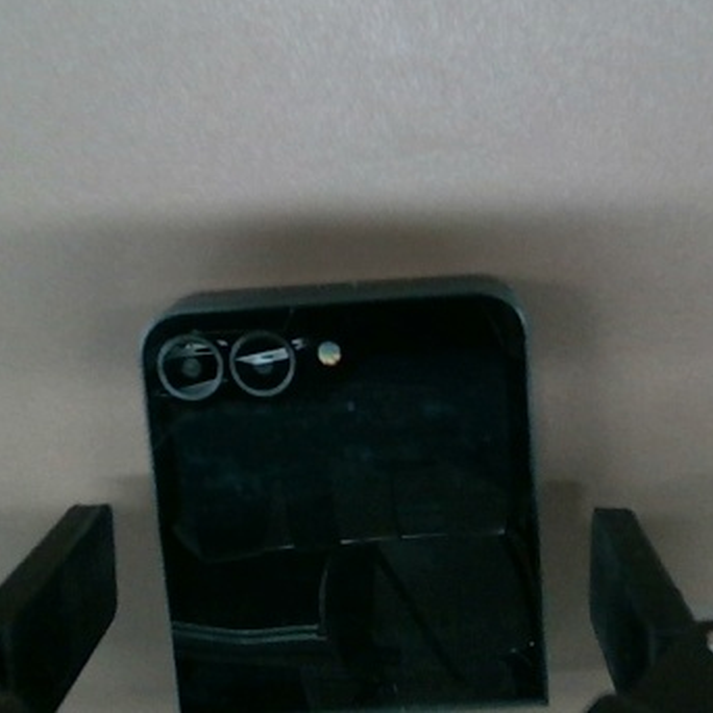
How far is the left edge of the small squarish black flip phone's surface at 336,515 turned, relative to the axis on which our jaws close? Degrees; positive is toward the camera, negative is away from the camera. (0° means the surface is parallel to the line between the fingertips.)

-1

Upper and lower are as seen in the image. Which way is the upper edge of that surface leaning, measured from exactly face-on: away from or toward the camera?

Toward.

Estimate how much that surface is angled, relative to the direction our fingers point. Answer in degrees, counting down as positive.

1

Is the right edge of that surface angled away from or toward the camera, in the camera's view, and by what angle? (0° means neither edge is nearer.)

6° toward.

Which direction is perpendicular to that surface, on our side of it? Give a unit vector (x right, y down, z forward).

x=-0.07, y=0.27, z=-0.96

